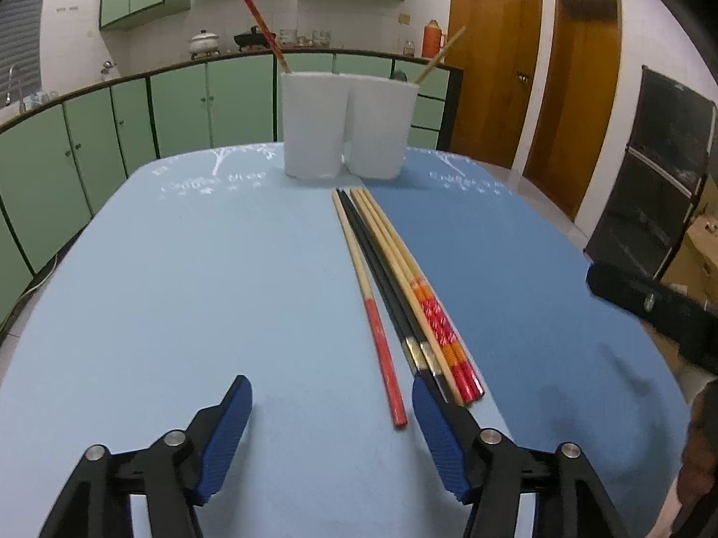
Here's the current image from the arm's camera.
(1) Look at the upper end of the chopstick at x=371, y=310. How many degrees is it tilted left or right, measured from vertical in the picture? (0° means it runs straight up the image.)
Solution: left by 16 degrees
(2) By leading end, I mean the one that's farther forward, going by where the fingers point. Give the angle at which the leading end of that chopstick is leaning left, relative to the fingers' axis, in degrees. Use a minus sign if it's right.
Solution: 7
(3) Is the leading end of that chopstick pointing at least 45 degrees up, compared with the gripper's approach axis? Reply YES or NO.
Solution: NO
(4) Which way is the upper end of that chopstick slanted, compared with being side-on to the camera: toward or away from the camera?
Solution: away
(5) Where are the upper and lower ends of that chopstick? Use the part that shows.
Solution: x=336, y=193 and x=402, y=428
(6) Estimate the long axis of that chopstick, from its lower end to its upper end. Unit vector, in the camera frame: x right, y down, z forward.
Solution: x=-0.18, y=-0.62, z=0.76
